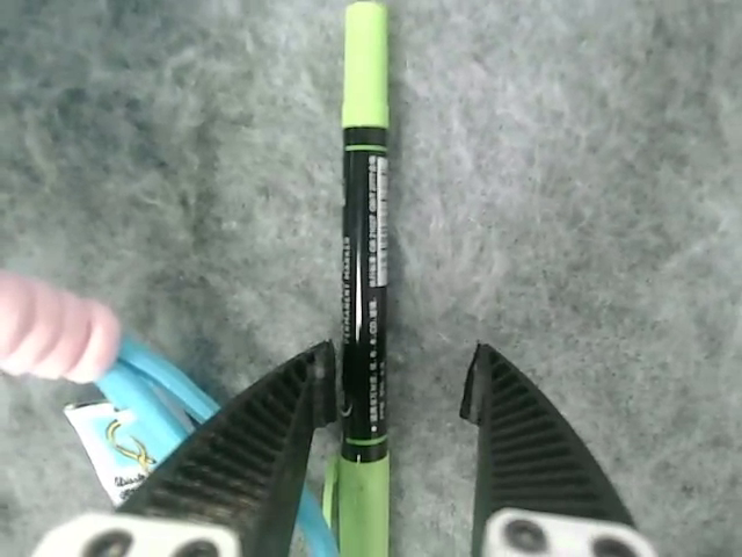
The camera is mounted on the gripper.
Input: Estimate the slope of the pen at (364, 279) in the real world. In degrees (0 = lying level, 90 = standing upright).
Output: 2 deg.
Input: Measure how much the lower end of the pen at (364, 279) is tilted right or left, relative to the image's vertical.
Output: 0 deg.
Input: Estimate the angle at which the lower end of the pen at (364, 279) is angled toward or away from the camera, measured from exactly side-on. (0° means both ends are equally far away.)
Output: 3 deg away.
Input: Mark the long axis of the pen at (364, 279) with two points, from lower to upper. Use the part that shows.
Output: (362, 556) and (366, 1)
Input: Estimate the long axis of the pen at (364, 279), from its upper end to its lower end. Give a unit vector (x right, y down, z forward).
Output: x=-0.01, y=1.00, z=0.04
